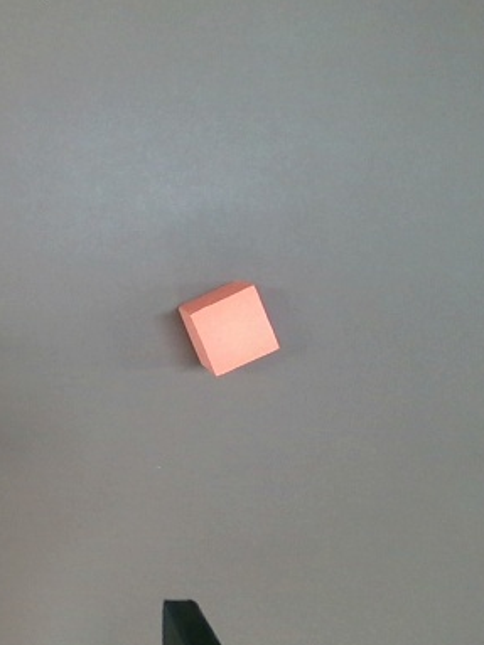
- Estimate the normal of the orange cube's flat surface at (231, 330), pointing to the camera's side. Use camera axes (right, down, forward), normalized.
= x=0.26, y=0.11, z=-0.96
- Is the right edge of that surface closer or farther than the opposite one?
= Farther.
